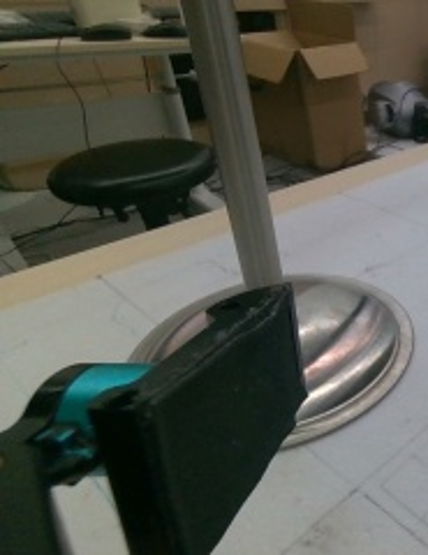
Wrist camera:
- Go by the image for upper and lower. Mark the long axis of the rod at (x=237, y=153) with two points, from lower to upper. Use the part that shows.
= (x=264, y=285) and (x=207, y=0)
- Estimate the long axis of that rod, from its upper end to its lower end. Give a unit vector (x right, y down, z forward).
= x=0.20, y=0.86, z=0.47
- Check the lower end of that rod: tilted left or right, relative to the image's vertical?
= Right
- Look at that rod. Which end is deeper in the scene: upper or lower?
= The lower end
